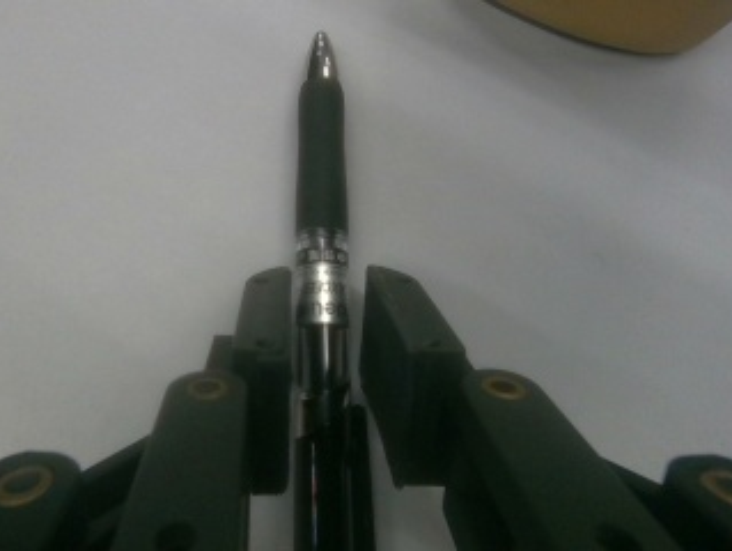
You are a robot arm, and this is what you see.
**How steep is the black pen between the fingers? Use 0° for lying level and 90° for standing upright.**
0 degrees

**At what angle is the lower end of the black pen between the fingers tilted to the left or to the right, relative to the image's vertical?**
0 degrees

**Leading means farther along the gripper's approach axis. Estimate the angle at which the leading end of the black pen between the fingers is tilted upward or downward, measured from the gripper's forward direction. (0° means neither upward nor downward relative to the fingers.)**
upward by 56 degrees

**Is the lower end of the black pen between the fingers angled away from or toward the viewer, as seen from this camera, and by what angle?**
toward the viewer by 18 degrees

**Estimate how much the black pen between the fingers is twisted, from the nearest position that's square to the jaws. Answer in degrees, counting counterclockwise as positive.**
-2

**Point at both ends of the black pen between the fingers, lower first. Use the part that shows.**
(319, 550) and (323, 33)

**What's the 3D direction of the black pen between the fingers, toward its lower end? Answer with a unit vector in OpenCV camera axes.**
(0.02, 0.96, -0.27)

